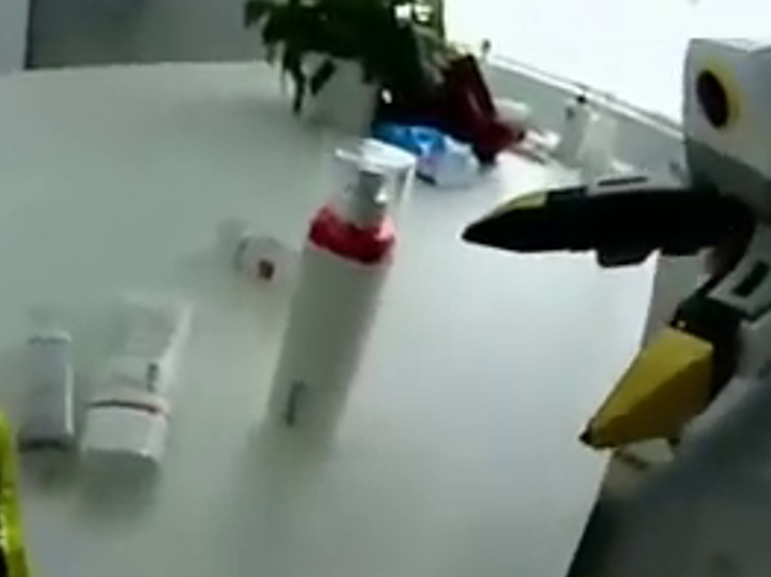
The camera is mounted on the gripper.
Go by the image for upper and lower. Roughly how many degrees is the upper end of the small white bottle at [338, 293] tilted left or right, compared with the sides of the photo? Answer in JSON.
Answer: {"direction": "right", "degrees": 16}
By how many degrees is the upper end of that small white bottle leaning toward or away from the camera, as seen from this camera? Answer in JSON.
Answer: {"direction": "toward", "degrees": 23}
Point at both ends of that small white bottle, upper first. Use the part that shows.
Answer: [373, 159] and [297, 427]
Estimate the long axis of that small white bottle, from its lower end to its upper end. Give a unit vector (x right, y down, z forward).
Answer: (0.29, -0.89, -0.35)
